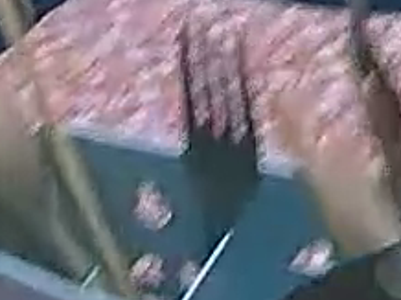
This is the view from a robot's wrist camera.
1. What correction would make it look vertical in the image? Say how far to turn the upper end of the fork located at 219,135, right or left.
Turn it right by 5 degrees.
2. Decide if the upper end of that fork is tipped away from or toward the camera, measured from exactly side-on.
Toward the camera.
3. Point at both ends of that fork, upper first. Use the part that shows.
211,23 and 229,246
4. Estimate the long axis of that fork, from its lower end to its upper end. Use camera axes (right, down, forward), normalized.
[-0.06, -0.82, -0.56]
